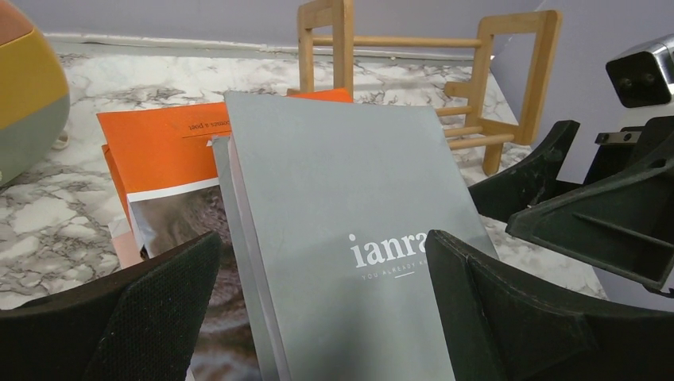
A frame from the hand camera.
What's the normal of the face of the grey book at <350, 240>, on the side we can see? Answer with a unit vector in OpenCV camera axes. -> (0.48, -0.43, -0.77)
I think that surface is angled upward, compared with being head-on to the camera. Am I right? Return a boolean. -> True
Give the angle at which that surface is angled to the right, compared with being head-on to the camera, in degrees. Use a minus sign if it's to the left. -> 32
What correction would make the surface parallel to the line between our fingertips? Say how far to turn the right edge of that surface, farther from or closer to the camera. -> Turn it closer to the camera by 28 degrees.
